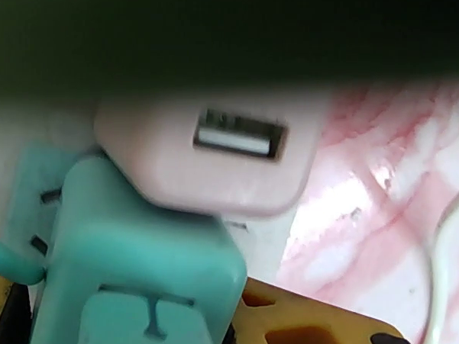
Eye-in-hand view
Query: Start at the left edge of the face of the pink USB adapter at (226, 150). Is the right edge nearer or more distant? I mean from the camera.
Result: More distant.
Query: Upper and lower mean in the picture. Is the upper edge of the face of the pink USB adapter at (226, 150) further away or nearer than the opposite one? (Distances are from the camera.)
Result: Nearer.
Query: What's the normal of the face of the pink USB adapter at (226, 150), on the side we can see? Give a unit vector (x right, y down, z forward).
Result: x=0.27, y=0.23, z=-0.93
